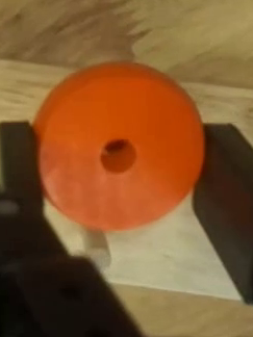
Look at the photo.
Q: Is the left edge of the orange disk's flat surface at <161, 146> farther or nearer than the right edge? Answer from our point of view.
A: Nearer.
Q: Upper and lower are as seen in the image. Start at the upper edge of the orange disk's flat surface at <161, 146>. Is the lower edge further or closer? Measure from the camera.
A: Further.
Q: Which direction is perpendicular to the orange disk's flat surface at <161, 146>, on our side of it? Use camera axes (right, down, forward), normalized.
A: (0.23, 0.30, -0.92)
